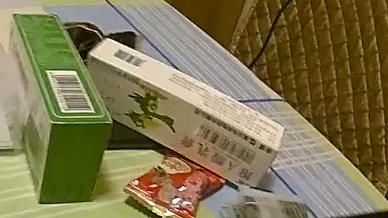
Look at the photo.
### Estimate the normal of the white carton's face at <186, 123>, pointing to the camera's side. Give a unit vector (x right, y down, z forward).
(-0.27, 0.45, -0.85)

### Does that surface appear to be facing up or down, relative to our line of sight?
Down

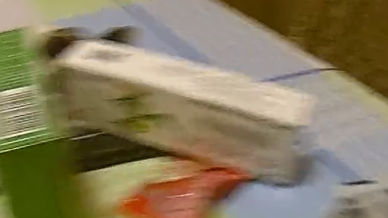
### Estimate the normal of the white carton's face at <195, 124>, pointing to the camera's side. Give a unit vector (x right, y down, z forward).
(-0.34, 0.50, -0.79)

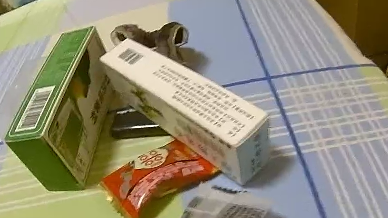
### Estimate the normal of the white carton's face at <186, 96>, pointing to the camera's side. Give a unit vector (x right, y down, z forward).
(-0.23, -0.63, -0.74)

